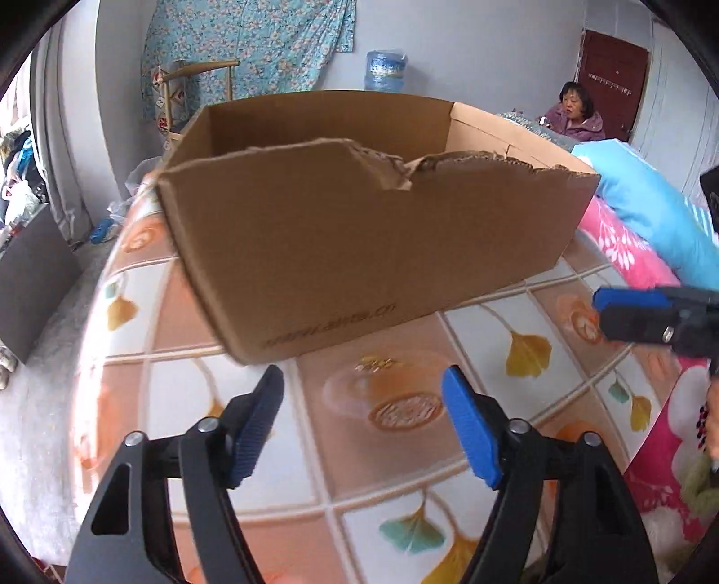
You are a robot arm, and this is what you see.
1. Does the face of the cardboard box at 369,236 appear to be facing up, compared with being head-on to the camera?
No.
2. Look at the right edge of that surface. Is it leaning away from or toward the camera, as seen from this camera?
Away.
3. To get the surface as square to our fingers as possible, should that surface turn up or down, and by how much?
Turn it 37° up.
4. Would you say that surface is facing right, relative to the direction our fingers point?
Yes.
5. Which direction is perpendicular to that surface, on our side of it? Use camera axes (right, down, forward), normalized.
[0.39, 0.71, -0.58]
